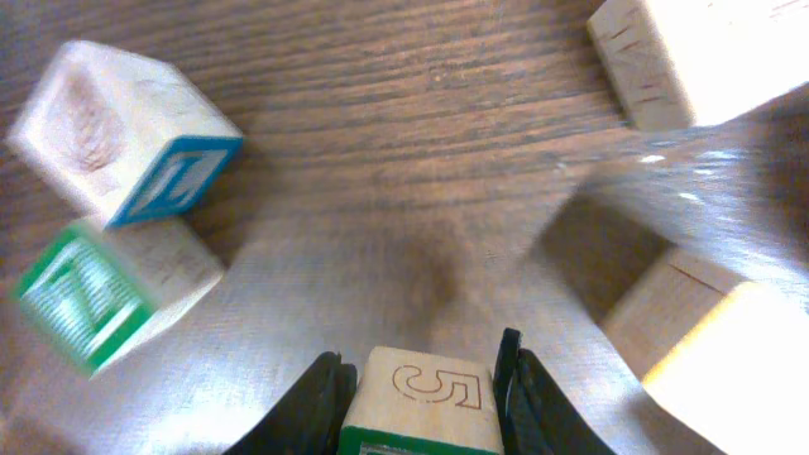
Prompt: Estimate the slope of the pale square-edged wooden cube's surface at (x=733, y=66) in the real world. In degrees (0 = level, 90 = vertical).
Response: 4°

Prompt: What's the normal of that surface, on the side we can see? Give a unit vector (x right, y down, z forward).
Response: x=-0.12, y=0.24, z=-0.96

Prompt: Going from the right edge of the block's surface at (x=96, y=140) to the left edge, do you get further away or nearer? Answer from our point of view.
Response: Further away

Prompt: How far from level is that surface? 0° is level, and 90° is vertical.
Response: 3°

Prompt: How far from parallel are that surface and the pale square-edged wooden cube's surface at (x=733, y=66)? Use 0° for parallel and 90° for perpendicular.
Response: 1°

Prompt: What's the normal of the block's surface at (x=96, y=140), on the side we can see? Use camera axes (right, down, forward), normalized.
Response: x=-0.10, y=0.22, z=-0.97

